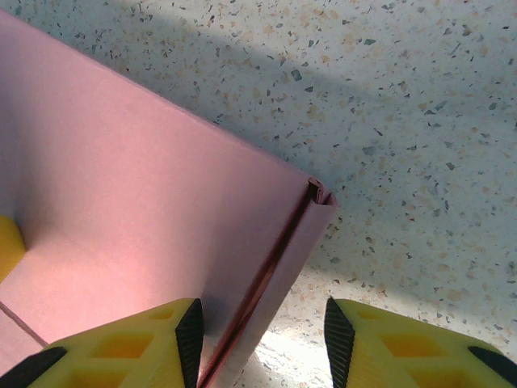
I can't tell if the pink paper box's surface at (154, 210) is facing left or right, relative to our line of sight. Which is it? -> Left
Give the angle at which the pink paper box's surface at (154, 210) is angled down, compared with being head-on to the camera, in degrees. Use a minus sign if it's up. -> 5
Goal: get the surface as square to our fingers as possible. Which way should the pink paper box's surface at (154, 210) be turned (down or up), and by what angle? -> Turn it down by 24°
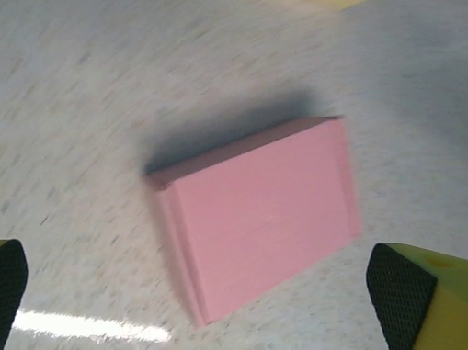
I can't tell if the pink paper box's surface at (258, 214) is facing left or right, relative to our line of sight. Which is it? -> Right
